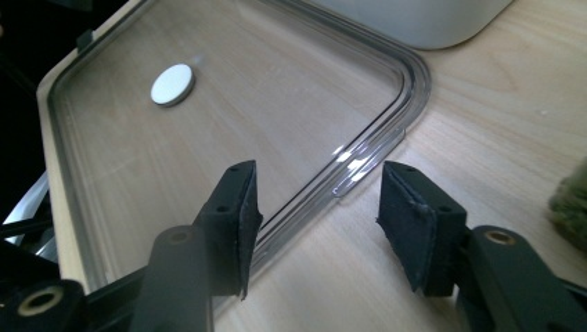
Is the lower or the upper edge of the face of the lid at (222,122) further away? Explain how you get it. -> Normal (right, down, forward): x=-0.37, y=-0.44, z=-0.82
Result: The upper edge.
